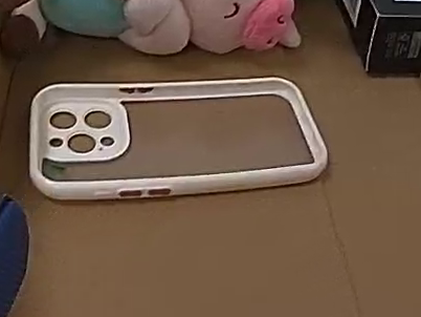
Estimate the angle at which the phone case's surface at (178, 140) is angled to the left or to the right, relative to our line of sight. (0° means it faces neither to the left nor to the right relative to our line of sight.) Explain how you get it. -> Normal (right, down, forward): (0.10, -0.67, -0.73)
Result: 5 degrees right
